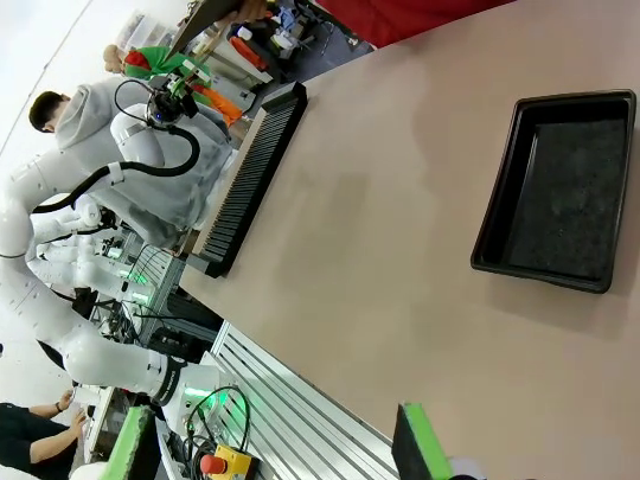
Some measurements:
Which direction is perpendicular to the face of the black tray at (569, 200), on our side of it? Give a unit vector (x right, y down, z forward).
[-0.77, -0.42, -0.47]
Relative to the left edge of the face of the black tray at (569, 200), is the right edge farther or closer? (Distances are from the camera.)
closer
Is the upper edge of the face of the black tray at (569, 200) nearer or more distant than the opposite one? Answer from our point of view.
more distant
